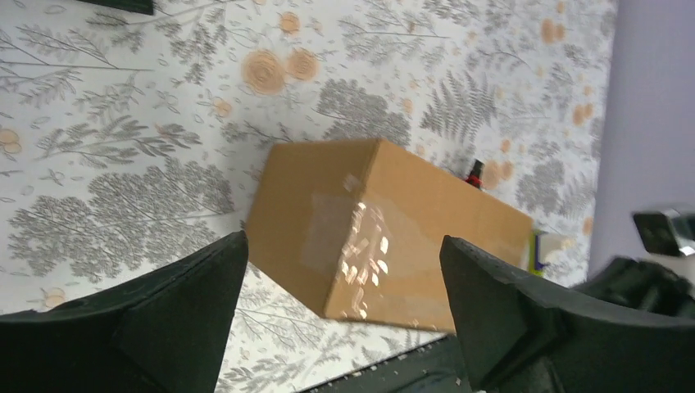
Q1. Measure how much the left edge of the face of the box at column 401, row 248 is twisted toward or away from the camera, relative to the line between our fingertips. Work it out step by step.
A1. Normal (right, down, forward): [0.55, 0.11, -0.83]
Line between the fingertips: [1.00, 0.00, 0.00]
Result: Toward by 34°

